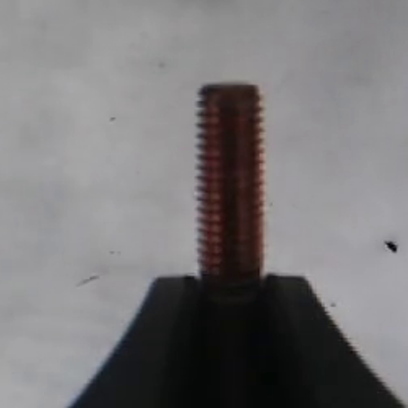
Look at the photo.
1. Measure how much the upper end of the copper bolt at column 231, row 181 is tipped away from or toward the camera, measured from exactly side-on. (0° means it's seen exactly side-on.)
6 deg toward the camera
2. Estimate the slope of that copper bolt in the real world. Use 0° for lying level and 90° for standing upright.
11 deg
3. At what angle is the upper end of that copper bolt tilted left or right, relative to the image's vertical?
1 deg right
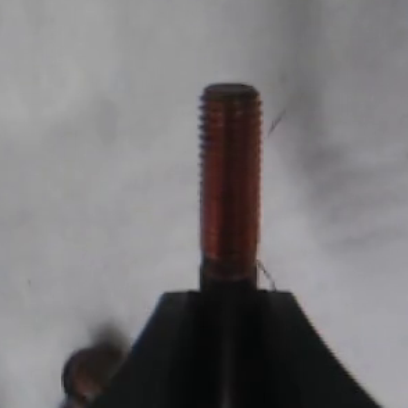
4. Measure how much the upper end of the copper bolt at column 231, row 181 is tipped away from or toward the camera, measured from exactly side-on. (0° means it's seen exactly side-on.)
11 deg toward the camera
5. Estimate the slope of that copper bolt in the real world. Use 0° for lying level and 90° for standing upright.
12 deg
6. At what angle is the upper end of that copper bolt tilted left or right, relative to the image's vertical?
1 deg right
